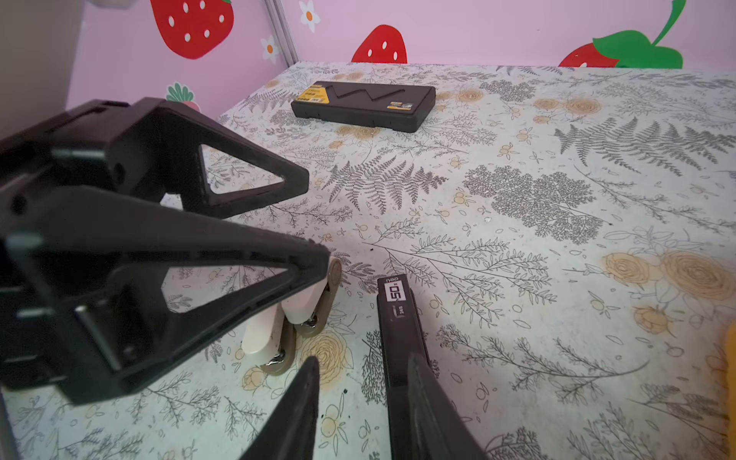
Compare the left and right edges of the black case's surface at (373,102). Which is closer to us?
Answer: right
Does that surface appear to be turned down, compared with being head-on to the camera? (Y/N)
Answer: N
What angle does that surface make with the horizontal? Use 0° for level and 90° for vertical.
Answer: 0 degrees
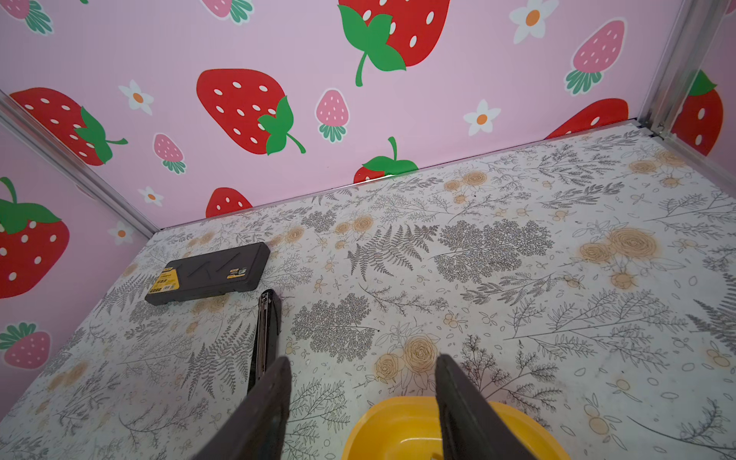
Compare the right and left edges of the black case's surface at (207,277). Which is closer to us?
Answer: right
